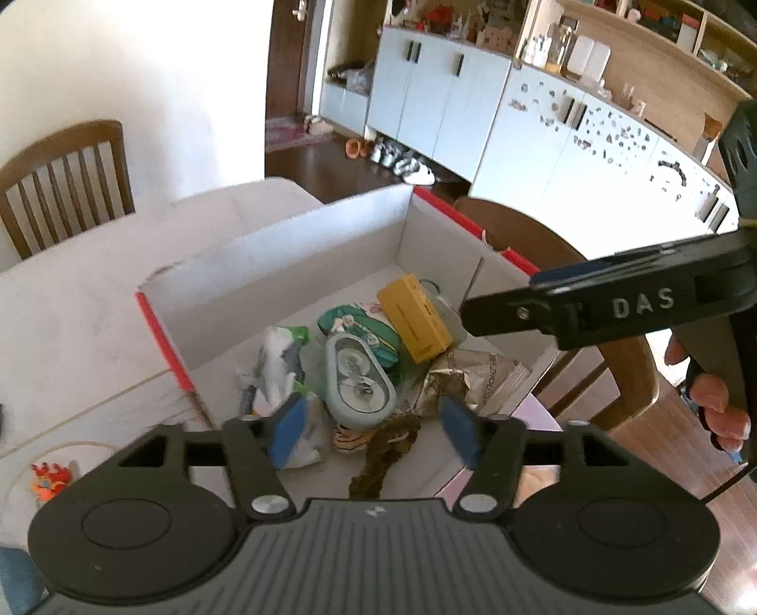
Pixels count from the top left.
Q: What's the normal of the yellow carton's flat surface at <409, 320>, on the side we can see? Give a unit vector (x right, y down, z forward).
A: (-0.43, 0.15, -0.89)
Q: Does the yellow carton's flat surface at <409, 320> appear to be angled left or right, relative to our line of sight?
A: Left
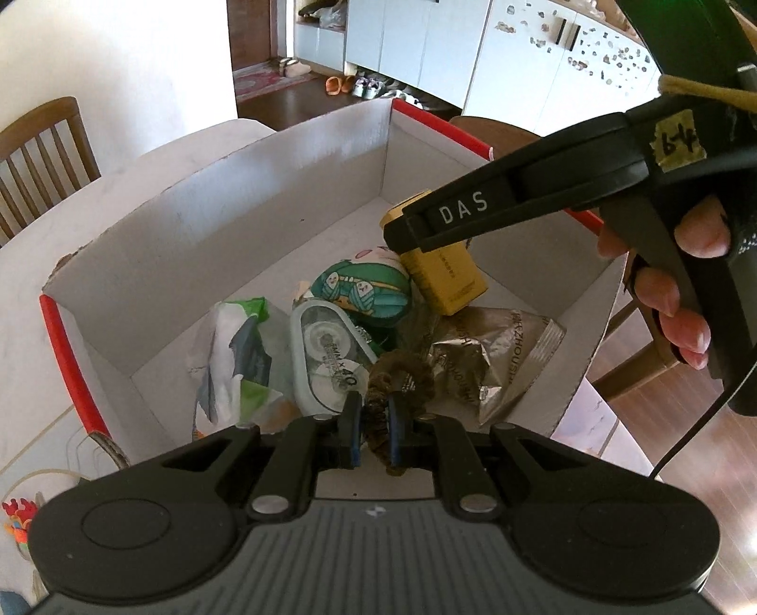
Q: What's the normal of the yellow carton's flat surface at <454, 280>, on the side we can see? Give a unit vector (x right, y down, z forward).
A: (0.24, 0.11, -0.96)
